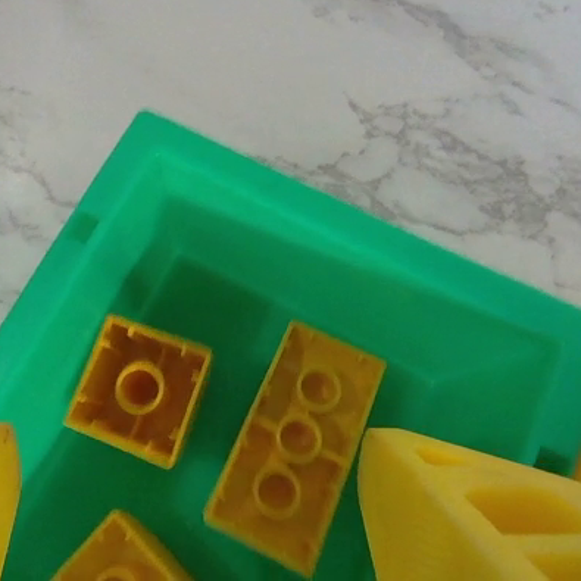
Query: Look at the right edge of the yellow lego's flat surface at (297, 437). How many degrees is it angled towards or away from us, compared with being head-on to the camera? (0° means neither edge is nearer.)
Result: away from us by 5°
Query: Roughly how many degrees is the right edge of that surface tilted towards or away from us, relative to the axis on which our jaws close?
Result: towards us by 5°
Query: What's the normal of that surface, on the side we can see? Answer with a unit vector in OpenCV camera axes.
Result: (0.07, -0.27, -0.96)
